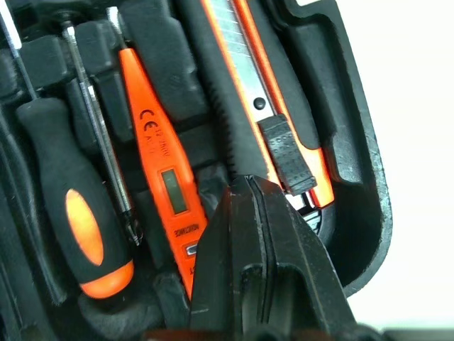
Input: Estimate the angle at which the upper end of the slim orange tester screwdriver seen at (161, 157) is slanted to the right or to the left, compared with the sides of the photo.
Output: 17 degrees left
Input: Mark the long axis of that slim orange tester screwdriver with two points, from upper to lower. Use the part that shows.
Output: (115, 6) and (203, 291)
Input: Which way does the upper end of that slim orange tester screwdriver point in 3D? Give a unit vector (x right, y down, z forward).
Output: x=-0.31, y=-0.95, z=0.05
